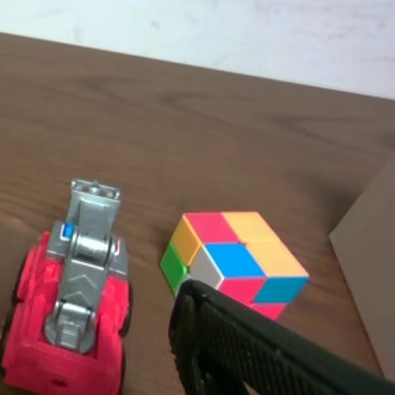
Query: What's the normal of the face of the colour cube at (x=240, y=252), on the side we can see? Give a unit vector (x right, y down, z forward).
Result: x=0.32, y=-0.75, z=-0.58
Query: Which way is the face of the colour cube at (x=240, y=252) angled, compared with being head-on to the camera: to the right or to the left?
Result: right
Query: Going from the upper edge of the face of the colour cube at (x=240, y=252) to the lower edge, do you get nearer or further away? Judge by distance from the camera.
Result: nearer
